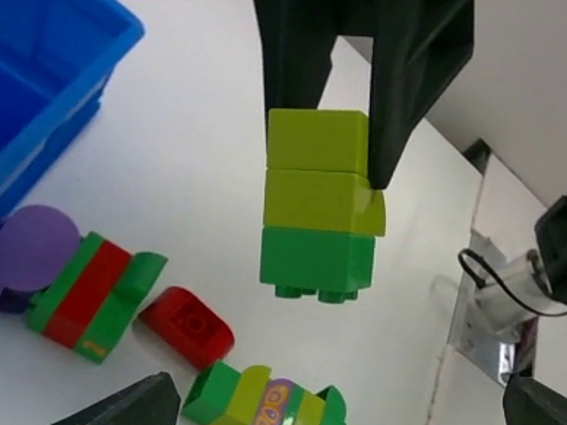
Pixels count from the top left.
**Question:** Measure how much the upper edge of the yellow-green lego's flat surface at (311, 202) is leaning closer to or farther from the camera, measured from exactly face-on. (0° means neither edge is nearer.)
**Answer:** Farther by 5°

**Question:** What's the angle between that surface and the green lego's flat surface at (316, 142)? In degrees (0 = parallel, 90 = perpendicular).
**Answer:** 1°

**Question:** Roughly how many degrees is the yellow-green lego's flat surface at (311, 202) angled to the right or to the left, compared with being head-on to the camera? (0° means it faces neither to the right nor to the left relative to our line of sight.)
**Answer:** Left by 19°

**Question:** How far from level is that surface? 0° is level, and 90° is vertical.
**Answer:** 64°

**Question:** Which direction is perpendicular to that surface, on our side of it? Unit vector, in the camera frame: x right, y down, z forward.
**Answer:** (-0.37, -0.07, -0.92)

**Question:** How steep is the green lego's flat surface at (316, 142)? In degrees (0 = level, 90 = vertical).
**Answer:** 64°

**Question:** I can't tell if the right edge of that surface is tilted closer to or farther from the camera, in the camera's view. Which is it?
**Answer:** Closer

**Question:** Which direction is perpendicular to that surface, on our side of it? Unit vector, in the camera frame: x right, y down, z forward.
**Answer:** (-0.37, -0.04, -0.93)

